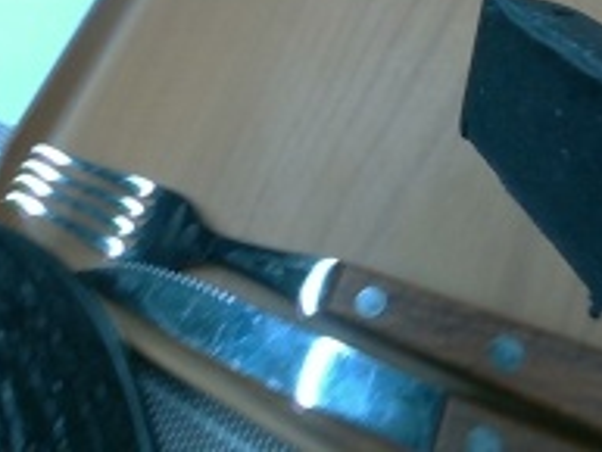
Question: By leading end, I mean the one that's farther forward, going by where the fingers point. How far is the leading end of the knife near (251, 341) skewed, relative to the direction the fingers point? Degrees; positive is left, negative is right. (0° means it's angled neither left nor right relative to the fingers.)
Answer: 50

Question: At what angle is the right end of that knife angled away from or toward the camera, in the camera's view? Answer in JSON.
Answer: {"direction": "toward", "degrees": 30}

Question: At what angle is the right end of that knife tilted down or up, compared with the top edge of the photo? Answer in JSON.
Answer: {"direction": "down", "degrees": 25}

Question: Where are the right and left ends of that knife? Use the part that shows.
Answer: (437, 427) and (85, 263)

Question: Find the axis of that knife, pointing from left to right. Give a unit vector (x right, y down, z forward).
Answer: x=0.85, y=0.26, z=-0.46

